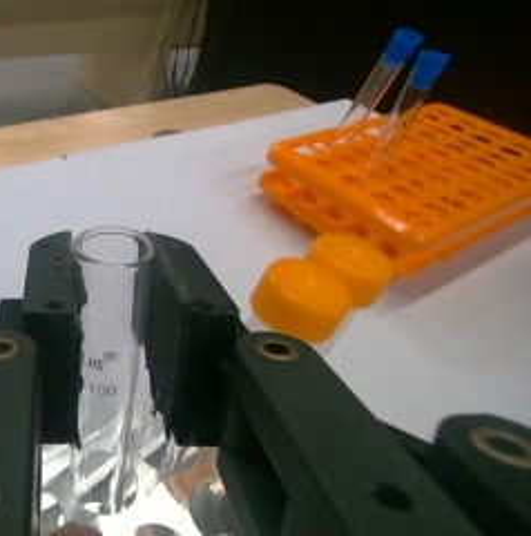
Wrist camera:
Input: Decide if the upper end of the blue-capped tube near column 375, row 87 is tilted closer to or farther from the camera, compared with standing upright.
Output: Closer
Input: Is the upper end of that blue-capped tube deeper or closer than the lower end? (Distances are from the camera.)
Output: Closer
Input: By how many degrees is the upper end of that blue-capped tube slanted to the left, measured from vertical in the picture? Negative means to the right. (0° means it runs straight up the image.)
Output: -34
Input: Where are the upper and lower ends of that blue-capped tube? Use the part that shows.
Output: column 413, row 30 and column 341, row 137
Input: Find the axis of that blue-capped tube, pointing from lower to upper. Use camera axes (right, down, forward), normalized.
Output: x=0.37, y=-0.56, z=-0.74
